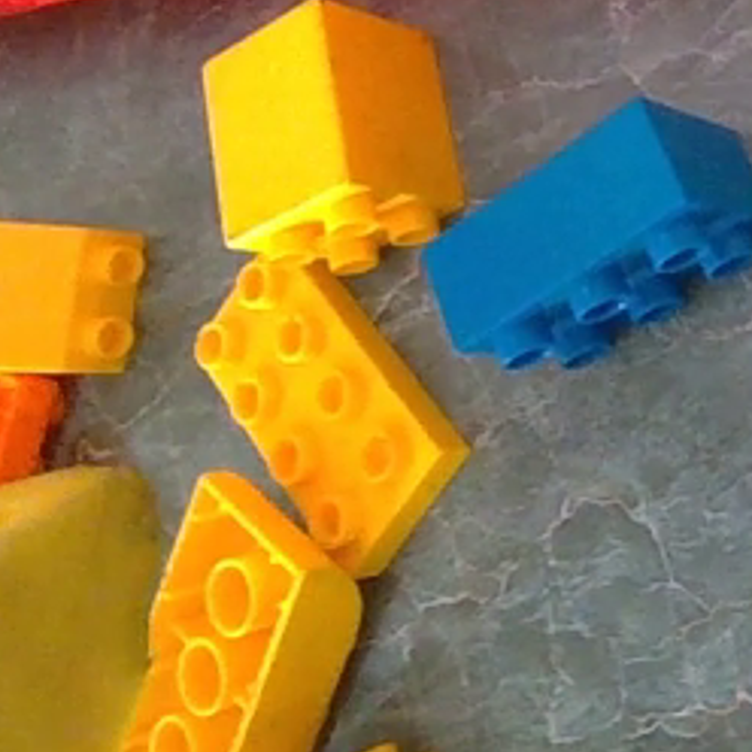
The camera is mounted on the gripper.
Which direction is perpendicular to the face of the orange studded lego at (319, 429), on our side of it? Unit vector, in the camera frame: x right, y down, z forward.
[-0.67, -0.04, -0.74]
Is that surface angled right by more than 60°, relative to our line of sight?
No
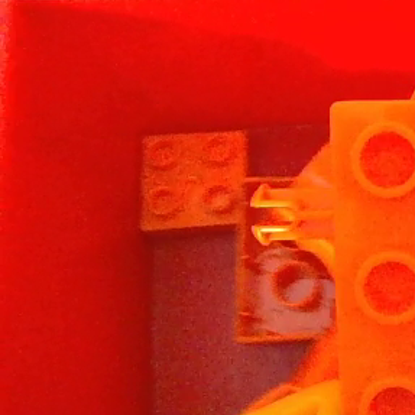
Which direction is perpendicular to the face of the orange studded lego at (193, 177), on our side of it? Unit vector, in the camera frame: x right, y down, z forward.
[-0.21, -0.20, -0.96]
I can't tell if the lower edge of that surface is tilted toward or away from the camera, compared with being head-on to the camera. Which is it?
Toward
